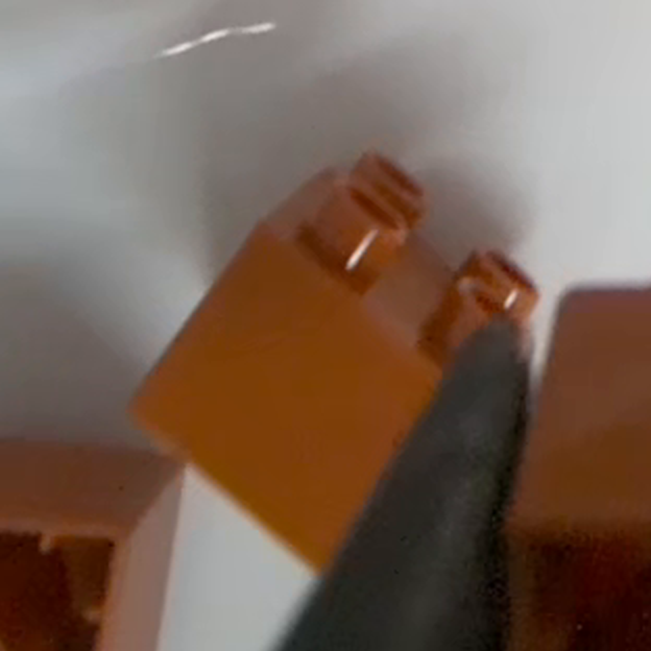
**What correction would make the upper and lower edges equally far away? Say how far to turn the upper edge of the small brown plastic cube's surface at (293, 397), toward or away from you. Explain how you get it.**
Normal (right, down, forward): x=-0.21, y=0.25, z=-0.95
Result: Turn it away from me by 17°

